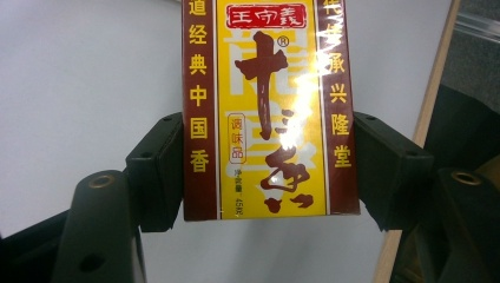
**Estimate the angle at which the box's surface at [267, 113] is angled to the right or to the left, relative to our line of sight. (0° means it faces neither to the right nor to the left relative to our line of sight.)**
7 degrees right

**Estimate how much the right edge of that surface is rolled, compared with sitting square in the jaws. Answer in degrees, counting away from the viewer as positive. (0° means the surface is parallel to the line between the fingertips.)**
3

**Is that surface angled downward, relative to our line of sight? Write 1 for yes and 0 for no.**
0

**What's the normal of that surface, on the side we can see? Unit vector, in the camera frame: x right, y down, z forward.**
[0.05, -0.09, -1.00]

